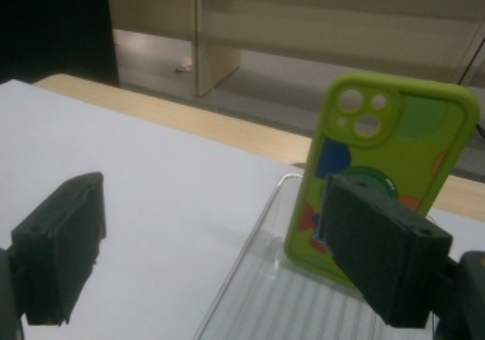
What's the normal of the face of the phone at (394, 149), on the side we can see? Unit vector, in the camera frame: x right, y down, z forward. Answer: x=-0.34, y=0.42, z=-0.84
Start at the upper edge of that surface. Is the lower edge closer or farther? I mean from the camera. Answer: farther
